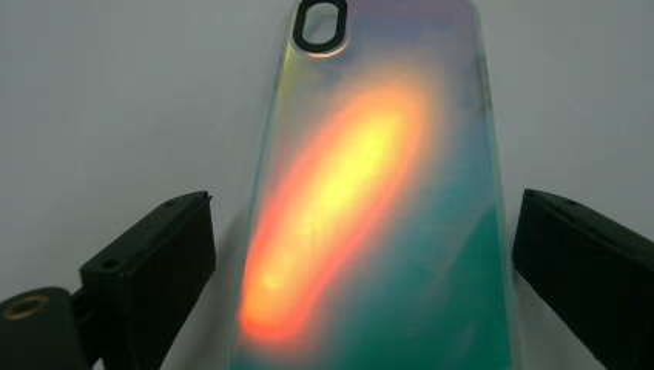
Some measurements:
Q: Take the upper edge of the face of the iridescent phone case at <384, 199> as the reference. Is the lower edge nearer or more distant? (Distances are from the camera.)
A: nearer
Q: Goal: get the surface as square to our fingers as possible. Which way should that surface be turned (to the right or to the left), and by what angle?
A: turn it 2° right
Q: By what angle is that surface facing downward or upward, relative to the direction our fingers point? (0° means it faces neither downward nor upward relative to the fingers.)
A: 40° up
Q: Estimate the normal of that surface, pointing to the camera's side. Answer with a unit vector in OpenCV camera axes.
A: (-0.03, -0.38, -0.92)
